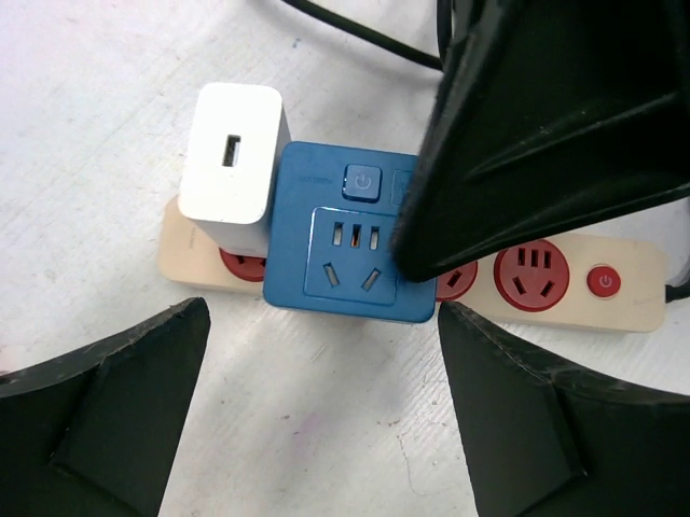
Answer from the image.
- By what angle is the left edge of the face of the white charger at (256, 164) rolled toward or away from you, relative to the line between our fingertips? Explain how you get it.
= Normal (right, down, forward): x=0.02, y=-0.22, z=-0.98
Line between the fingertips: x=1.00, y=0.00, z=0.01
Result: Toward me by 1 degree
